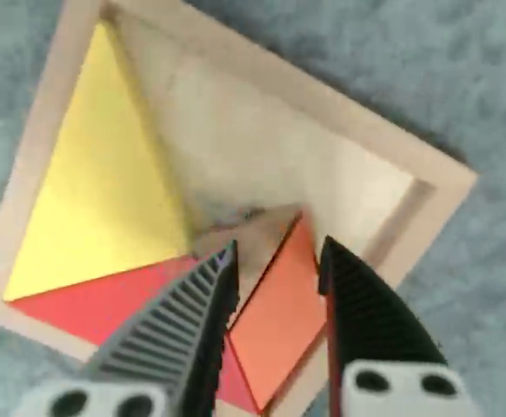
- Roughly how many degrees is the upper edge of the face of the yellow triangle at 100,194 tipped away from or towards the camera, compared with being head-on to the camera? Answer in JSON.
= {"direction": "towards", "degrees": 20}
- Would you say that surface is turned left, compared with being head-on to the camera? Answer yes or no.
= yes
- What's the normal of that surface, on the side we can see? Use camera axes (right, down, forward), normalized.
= (-0.11, 0.33, -0.94)
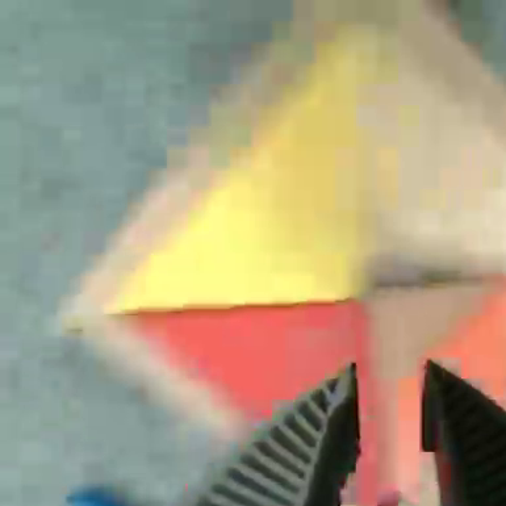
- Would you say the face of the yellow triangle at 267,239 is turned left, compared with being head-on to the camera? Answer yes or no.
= yes
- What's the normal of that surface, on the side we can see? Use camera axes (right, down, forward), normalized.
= (-0.29, 0.11, -0.95)
